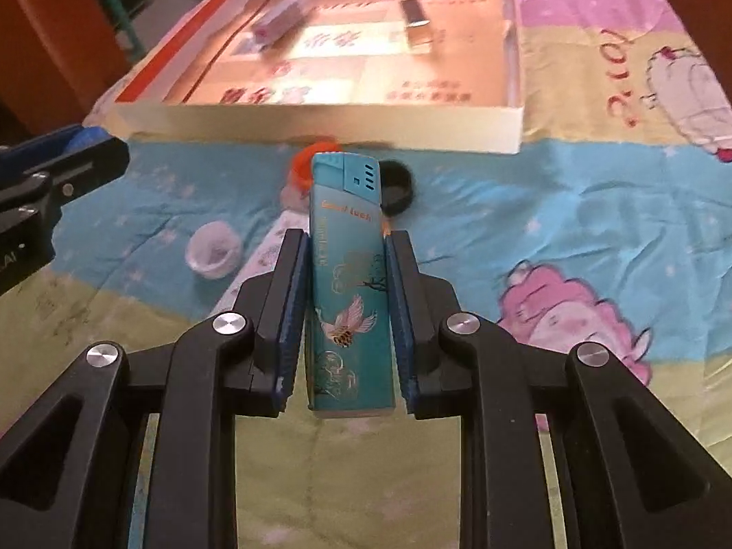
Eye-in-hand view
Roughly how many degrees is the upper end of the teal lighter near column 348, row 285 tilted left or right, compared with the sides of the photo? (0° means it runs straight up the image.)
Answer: 1 deg left.
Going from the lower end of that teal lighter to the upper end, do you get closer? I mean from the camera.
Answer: No.
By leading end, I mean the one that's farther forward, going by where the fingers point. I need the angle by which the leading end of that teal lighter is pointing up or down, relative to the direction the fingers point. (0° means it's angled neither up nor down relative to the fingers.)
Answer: 39 deg up.
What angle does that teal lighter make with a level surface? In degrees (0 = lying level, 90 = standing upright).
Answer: 11 deg.
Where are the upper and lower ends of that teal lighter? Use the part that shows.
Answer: column 346, row 151 and column 351, row 417
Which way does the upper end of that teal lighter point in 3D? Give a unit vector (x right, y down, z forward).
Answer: x=-0.04, y=-0.96, z=0.29
